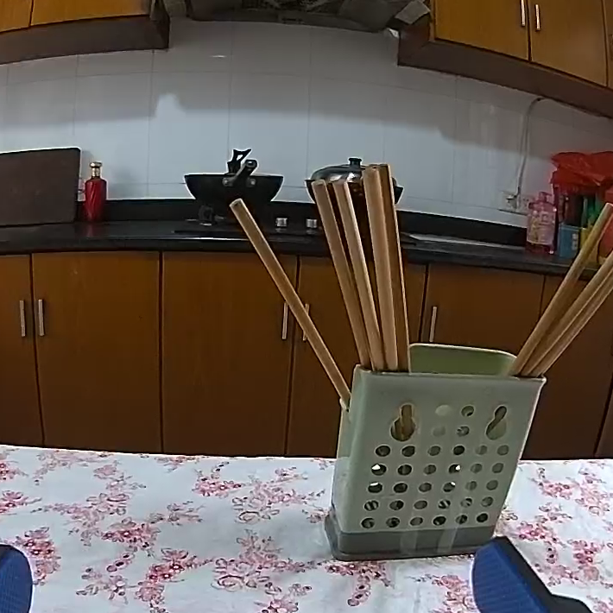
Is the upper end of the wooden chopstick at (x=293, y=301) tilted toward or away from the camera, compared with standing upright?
toward
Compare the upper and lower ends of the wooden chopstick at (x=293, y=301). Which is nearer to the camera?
upper
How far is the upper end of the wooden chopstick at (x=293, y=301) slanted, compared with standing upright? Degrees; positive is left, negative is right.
31
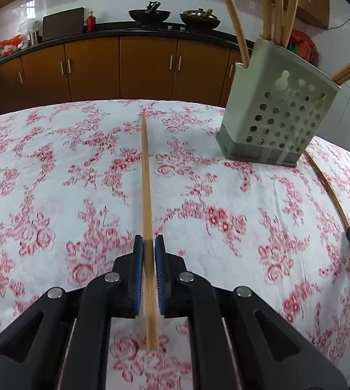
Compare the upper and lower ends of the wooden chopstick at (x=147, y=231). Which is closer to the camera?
lower
